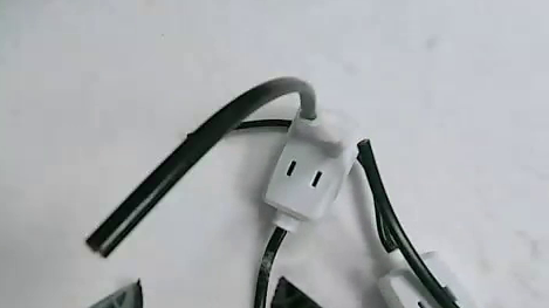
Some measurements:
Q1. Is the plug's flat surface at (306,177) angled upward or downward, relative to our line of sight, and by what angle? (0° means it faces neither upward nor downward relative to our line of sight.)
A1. up by 18 degrees

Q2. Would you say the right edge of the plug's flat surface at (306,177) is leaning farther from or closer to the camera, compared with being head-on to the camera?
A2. closer

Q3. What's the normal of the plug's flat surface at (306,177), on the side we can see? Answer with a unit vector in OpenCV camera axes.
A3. (-0.38, -0.33, -0.86)

